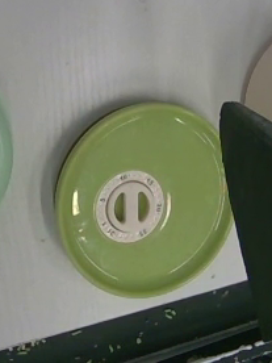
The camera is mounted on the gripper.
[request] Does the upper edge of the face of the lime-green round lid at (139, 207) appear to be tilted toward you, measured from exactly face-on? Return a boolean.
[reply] true
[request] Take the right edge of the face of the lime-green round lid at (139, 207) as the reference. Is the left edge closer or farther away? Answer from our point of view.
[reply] closer
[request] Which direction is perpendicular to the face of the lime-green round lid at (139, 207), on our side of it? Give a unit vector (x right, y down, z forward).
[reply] (0.39, 0.29, -0.87)
